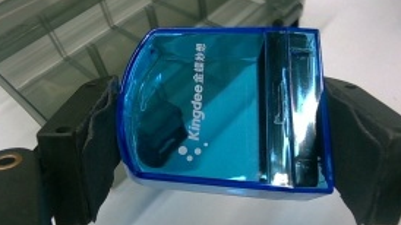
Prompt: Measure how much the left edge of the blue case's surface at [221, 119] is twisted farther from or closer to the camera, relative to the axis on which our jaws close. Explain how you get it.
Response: Normal (right, down, forward): (-0.08, -0.36, -0.93)
Line between the fingertips: (1.00, 0.00, 0.01)
Result: farther by 5°

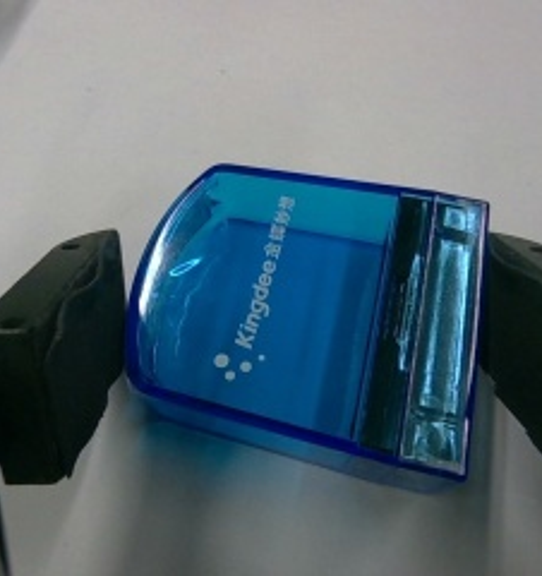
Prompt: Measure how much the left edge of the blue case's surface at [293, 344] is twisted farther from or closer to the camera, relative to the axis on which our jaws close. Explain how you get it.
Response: Normal (right, down, forward): (-0.09, -0.49, -0.87)
Line between the fingertips: (1.00, 0.00, 0.01)
Result: farther by 6°

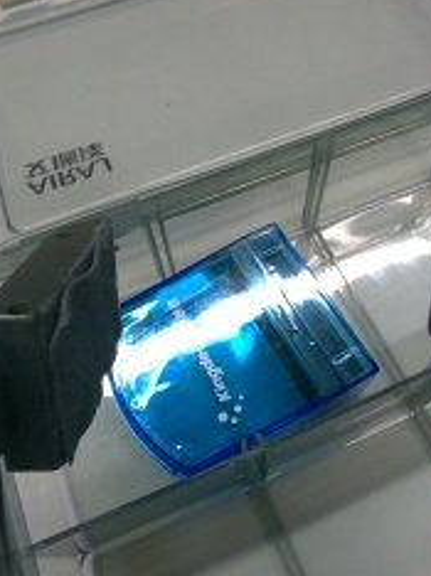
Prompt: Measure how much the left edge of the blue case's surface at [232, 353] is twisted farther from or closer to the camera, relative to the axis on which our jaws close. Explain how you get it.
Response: Normal (right, down, forward): (-0.03, -0.43, -0.90)
Line between the fingertips: (1.00, 0.00, -0.04)
Result: closer by 1°

